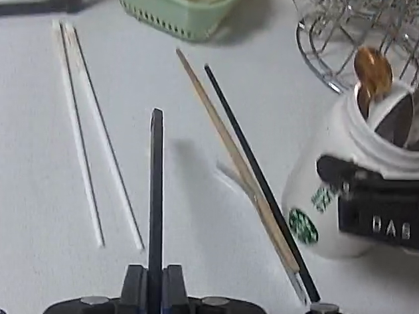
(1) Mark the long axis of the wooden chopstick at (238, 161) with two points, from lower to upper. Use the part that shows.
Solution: (296, 275) and (177, 48)
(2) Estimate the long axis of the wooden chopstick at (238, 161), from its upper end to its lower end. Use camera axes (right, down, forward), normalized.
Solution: [0.38, 0.77, -0.51]
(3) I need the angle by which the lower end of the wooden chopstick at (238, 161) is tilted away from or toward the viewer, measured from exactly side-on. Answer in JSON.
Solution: {"direction": "toward", "degrees": 31}
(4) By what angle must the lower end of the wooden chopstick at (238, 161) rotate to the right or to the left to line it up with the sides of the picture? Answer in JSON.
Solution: {"turn": "left", "degrees": 28}
